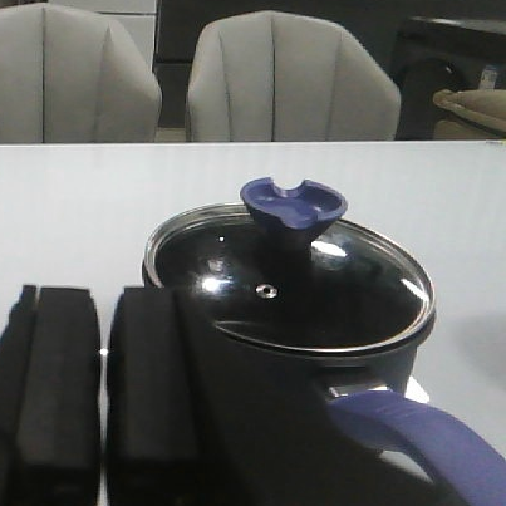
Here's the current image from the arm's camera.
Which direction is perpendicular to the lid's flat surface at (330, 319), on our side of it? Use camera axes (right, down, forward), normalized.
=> x=0.12, y=-0.85, z=-0.51
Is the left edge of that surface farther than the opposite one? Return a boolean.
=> False
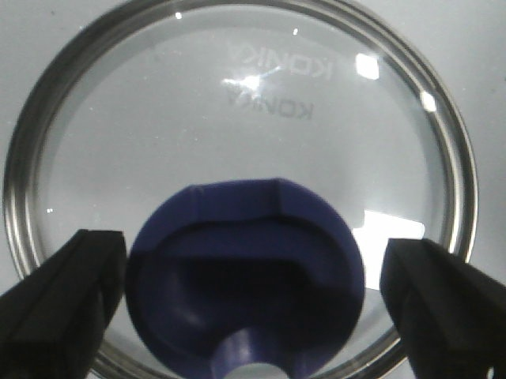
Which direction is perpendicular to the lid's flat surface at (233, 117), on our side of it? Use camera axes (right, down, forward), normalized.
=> x=0.02, y=0.24, z=-0.97
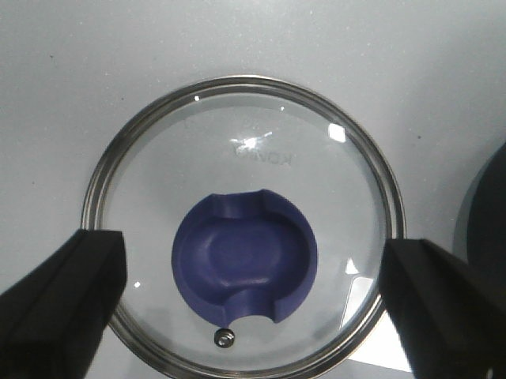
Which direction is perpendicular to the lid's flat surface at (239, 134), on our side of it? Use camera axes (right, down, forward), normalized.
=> x=0.02, y=0.07, z=-1.00
